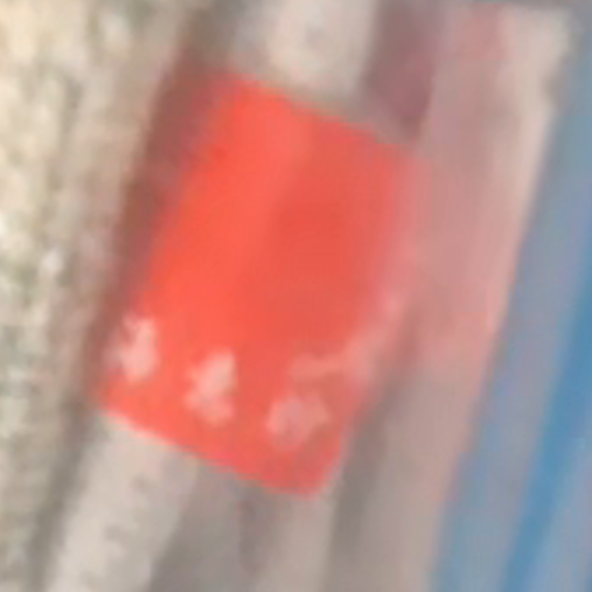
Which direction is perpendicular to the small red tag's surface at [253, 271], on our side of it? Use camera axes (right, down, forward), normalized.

[-0.26, 0.14, -0.96]

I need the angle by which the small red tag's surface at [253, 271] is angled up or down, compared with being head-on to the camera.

8 degrees down

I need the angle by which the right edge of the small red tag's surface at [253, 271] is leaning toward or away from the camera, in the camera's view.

16 degrees toward the camera

